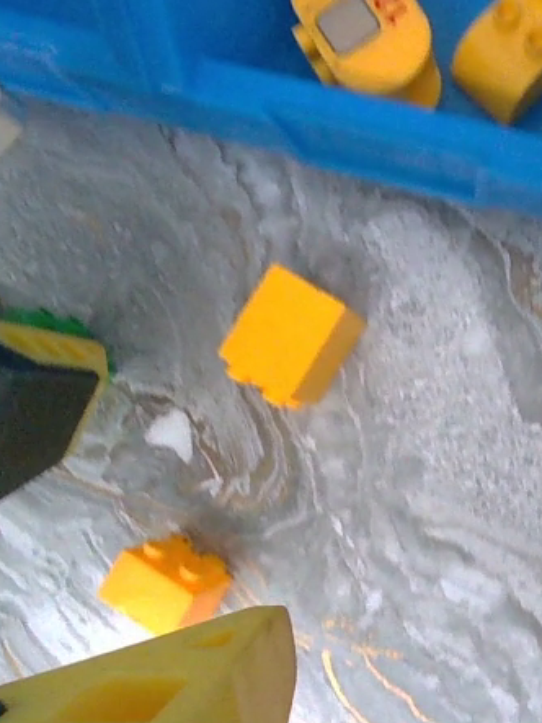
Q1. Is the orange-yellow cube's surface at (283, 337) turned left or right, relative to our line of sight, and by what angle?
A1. left by 23 deg

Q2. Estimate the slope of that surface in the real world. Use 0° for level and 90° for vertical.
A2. 2 deg

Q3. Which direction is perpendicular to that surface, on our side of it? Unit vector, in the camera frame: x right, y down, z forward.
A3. (-0.40, -0.14, -0.91)

